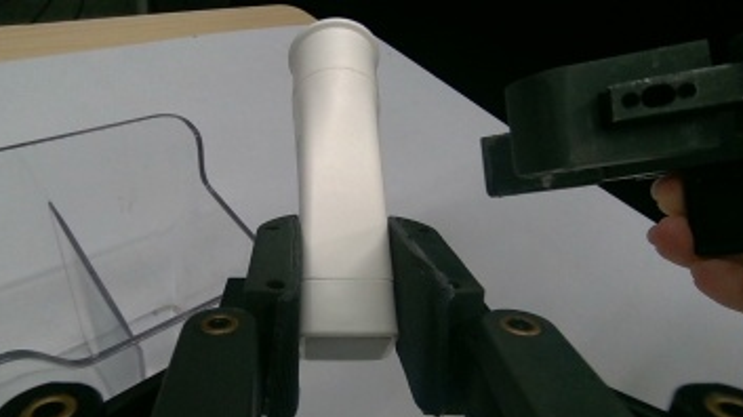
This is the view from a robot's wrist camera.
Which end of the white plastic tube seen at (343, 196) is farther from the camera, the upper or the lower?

the upper end

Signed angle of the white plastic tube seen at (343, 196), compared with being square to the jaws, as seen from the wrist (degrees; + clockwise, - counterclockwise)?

-3

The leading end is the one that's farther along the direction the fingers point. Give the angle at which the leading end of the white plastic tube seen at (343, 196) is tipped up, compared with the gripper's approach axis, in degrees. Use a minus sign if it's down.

57

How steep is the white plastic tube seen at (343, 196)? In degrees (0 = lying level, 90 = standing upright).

26°

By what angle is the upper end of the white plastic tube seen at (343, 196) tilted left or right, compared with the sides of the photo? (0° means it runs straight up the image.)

4° left

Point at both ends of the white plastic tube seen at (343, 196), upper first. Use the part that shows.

(331, 19) and (353, 359)

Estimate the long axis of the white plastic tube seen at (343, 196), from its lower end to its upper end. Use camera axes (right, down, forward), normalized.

x=-0.08, y=-0.94, z=0.34

